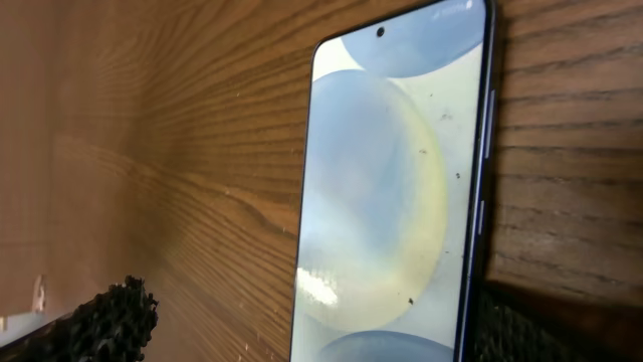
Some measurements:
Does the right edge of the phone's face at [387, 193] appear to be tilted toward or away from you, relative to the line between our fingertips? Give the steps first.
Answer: Normal (right, down, forward): (-0.68, -0.02, -0.74)
Line between the fingertips: (1.00, 0.01, 0.00)
Result: toward
